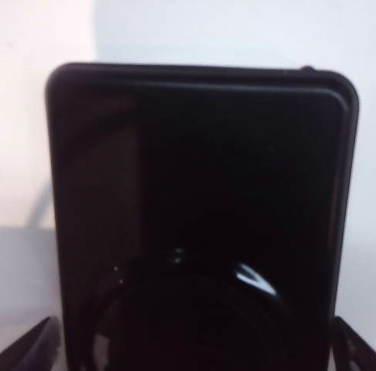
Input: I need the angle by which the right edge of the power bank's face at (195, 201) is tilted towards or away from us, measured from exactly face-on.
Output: towards by 7°
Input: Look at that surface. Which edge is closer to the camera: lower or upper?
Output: upper
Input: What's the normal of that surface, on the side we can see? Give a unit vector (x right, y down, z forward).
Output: x=-0.14, y=0.15, z=-0.98
